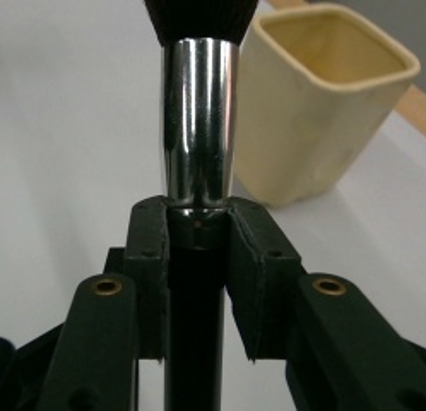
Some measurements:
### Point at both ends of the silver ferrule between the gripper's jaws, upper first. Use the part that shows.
(200,40) and (194,209)

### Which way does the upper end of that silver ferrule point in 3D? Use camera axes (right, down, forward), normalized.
[0.04, -1.00, -0.06]

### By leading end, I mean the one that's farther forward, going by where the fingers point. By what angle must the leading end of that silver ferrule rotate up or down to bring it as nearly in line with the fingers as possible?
Turn it down by 76°

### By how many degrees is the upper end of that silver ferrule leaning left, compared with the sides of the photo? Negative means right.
-2

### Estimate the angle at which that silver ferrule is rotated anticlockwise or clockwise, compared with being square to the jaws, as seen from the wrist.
Clockwise by 2°

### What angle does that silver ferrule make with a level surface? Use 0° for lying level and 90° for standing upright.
39°

